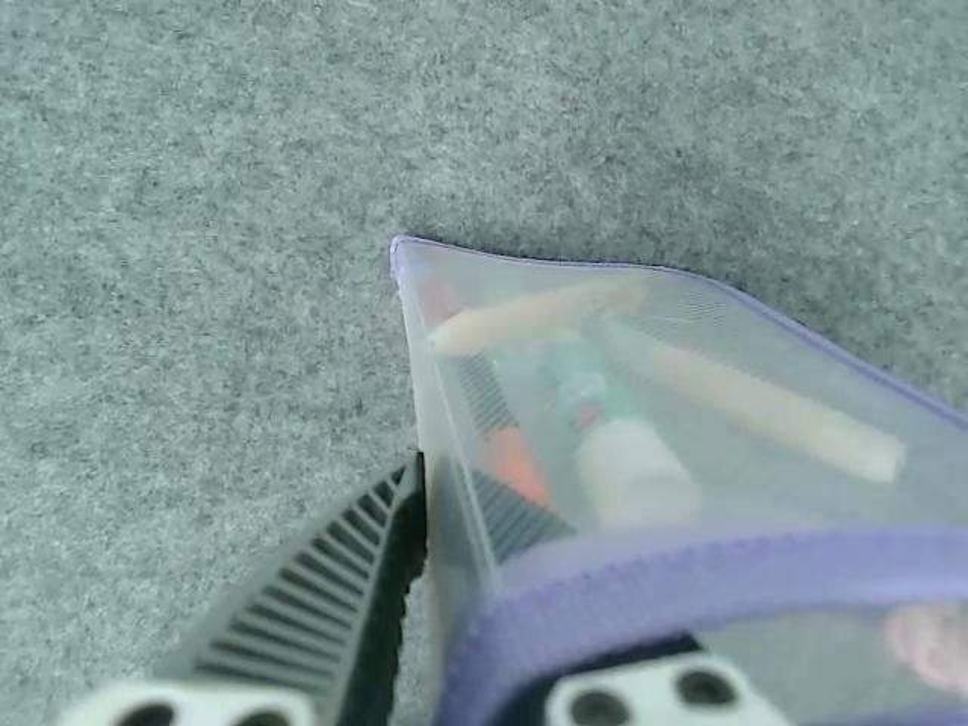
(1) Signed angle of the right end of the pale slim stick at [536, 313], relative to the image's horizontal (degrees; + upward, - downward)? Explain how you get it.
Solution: Ends: right [645, 287]; left [430, 338]
Result: 13
